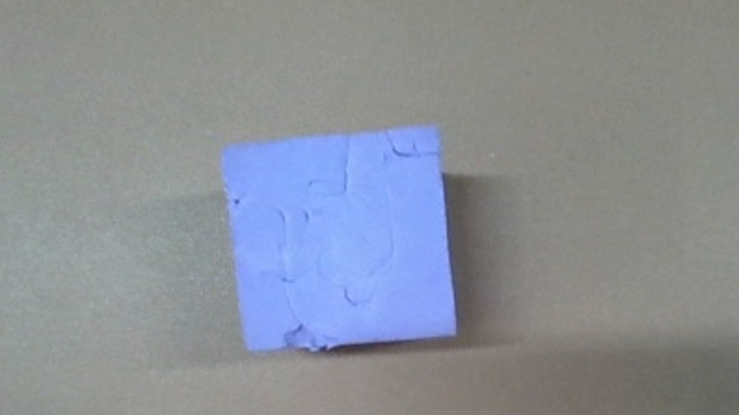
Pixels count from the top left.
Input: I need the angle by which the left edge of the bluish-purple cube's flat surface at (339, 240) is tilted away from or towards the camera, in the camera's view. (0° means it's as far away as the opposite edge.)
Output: 7 deg away
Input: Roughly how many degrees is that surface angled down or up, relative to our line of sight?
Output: 5 deg up
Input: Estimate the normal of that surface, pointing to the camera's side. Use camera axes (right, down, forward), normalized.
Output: x=-0.09, y=-0.14, z=-0.99
